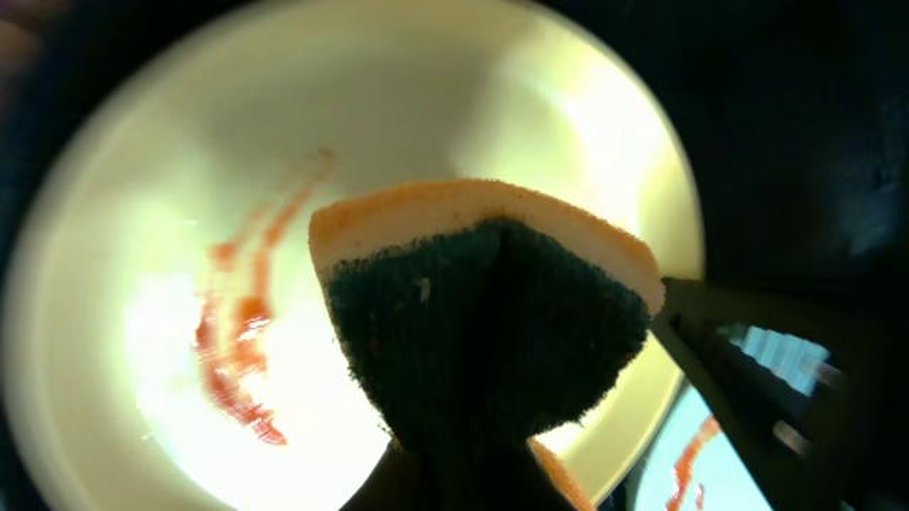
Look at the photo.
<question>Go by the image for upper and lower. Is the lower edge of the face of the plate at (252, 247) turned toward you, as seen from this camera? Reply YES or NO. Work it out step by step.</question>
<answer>Normal (right, down, forward): x=0.35, y=0.27, z=-0.90
Result: NO</answer>
